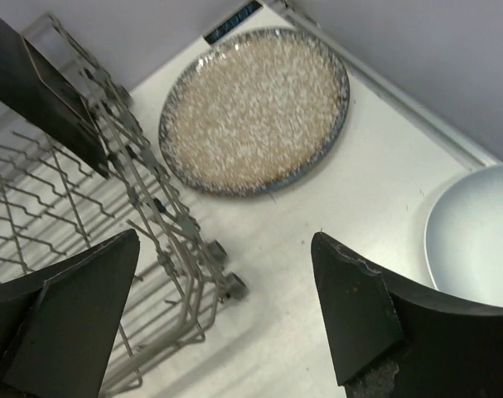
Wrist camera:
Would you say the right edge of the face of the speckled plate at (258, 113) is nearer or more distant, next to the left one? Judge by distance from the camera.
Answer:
nearer
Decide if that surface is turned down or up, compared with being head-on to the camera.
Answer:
up
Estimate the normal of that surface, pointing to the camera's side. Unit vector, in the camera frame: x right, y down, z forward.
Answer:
[-0.29, -0.35, -0.89]
